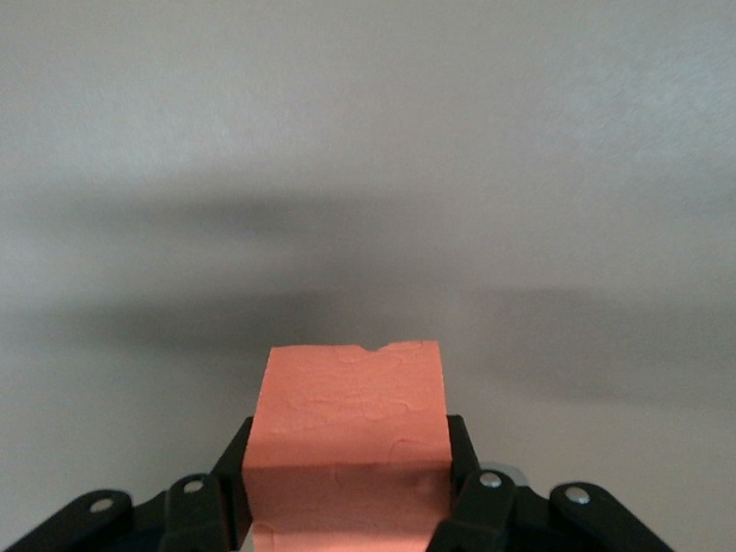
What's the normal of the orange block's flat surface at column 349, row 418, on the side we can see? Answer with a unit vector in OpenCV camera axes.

(-0.06, -0.85, -0.52)

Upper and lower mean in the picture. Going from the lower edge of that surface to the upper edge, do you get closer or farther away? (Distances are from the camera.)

Farther away.

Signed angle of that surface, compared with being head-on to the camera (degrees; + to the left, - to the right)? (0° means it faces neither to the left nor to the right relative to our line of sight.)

6

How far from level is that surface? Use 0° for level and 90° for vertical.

72 degrees.

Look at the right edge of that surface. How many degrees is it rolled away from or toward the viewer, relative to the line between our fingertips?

Toward the viewer by 2 degrees.

